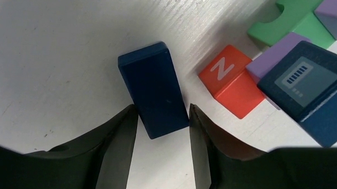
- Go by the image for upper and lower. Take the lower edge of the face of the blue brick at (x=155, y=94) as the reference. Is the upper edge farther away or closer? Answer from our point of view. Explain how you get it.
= Normal (right, down, forward): (0.17, 0.52, -0.84)
Result: closer
